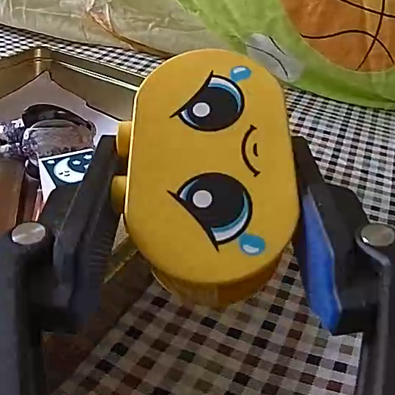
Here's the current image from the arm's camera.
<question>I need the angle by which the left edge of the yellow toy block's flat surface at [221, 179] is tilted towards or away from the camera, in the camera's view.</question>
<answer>0 deg</answer>
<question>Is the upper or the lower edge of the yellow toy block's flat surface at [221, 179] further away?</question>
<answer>the upper edge</answer>
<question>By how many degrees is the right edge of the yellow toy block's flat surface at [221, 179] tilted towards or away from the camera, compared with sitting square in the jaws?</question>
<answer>2 deg towards the camera</answer>
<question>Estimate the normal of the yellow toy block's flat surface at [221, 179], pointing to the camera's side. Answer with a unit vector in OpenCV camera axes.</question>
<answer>x=-0.04, y=-0.38, z=-0.92</answer>
